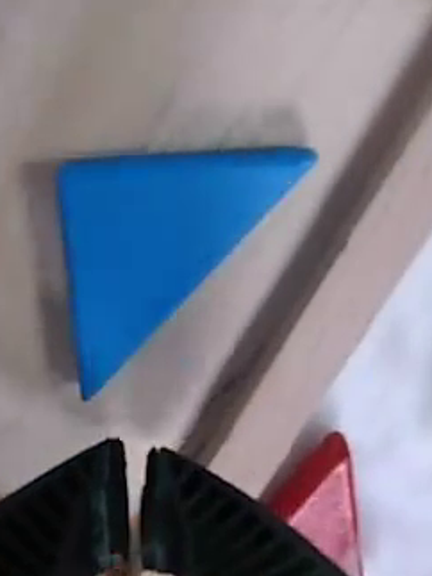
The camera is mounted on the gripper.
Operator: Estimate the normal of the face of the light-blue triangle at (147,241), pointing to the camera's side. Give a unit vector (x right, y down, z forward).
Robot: (0.04, 0.32, -0.95)
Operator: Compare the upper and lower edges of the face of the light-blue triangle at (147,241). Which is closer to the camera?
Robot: The upper edge.
